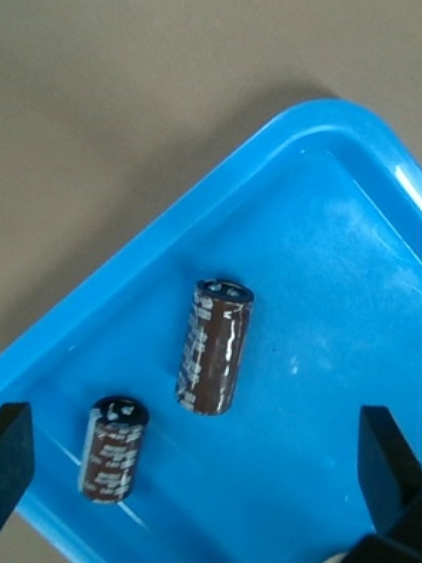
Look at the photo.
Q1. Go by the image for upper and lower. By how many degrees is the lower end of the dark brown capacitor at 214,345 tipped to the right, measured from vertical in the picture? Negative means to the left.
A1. -11

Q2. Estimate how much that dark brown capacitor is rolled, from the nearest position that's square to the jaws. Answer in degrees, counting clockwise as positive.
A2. 12

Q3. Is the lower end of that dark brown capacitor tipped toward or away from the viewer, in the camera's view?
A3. away

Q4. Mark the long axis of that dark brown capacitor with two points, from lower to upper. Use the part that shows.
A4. 200,413 and 226,280

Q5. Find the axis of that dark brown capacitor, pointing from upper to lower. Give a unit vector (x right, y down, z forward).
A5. x=-0.18, y=0.94, z=0.29

